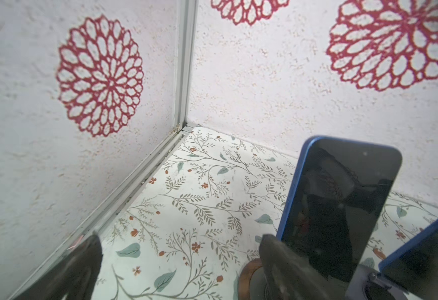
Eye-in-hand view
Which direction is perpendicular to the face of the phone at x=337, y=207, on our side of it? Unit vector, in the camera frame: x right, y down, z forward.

(0.09, 0.22, -0.97)

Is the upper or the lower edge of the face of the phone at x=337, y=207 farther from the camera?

lower

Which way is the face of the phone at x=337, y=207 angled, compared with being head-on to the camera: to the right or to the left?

right

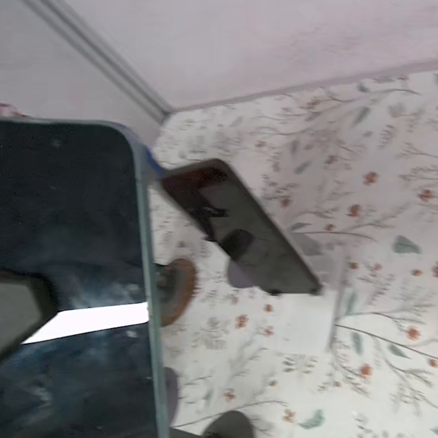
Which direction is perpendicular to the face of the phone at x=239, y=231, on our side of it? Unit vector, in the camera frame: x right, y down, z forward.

(-0.43, 0.75, -0.50)

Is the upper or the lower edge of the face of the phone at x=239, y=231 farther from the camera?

lower

